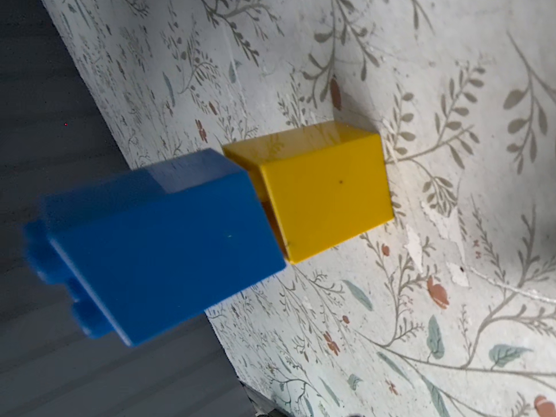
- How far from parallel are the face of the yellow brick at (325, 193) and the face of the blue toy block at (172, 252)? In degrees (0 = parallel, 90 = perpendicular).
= 3 degrees.
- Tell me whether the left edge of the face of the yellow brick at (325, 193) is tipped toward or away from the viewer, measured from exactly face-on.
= Toward the viewer.
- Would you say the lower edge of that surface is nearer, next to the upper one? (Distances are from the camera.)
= No.
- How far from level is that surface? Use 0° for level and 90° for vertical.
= 87 degrees.
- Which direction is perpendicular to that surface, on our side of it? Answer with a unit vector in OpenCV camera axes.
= [0.32, 0.28, -0.90]
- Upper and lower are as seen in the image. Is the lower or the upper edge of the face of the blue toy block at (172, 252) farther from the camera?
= The lower edge.
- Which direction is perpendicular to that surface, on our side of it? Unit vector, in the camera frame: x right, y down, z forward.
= [0.32, 0.23, -0.92]
